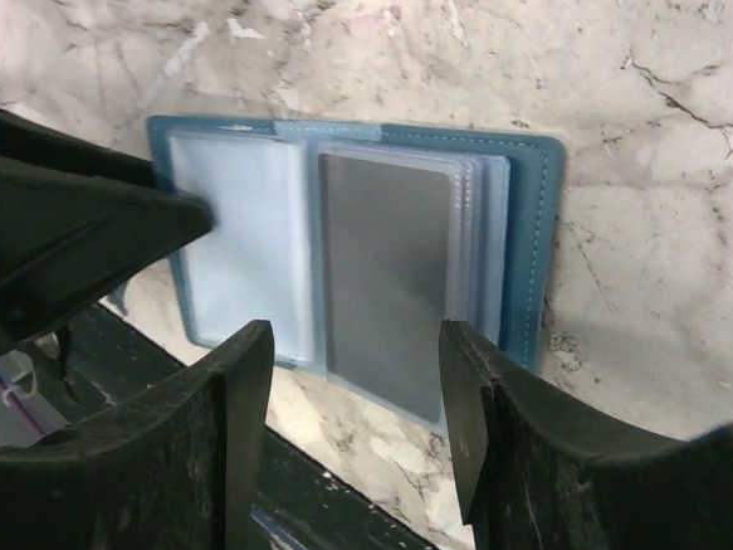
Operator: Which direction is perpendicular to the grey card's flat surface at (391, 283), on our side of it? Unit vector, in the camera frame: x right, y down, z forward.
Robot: x=-0.63, y=0.33, z=-0.71
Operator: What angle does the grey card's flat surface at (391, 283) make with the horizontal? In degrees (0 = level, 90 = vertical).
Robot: 5°.
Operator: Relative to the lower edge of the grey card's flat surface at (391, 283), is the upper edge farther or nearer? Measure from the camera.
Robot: Nearer.
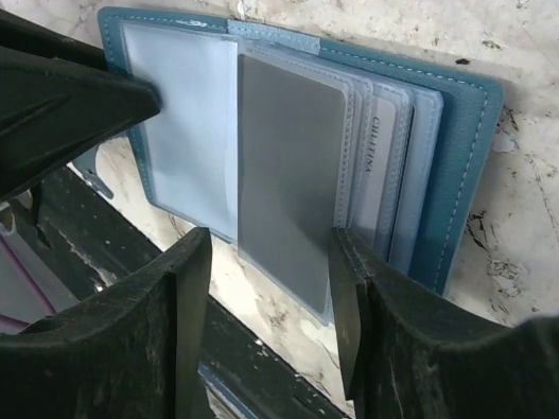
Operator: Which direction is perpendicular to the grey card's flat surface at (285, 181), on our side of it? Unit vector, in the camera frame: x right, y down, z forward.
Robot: x=-0.73, y=0.37, z=-0.58
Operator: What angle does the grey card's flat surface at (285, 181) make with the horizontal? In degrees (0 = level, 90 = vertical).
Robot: 8°.
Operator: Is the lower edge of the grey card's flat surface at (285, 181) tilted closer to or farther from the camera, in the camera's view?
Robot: Farther.
